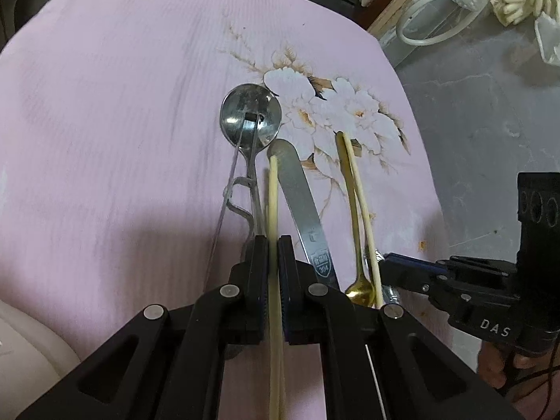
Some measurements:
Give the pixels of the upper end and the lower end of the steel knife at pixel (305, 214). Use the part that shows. (279, 137) and (330, 292)
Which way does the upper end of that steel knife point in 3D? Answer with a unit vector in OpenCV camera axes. x=-0.29, y=-0.93, z=0.22
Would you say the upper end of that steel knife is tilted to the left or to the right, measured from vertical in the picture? Left.
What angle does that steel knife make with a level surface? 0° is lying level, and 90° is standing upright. 3 degrees.
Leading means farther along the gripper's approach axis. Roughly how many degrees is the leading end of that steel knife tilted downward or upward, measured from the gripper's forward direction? Up by 54 degrees.
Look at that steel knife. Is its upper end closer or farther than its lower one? Farther.
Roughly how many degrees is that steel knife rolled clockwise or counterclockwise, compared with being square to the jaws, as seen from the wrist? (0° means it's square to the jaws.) CCW by 20 degrees.
